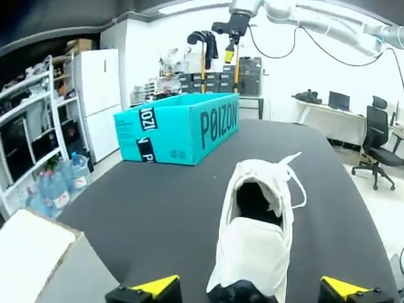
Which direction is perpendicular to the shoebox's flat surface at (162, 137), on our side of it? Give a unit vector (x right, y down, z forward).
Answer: [-0.41, 0.37, -0.83]
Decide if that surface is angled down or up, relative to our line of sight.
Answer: Down
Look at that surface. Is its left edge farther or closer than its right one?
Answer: Farther
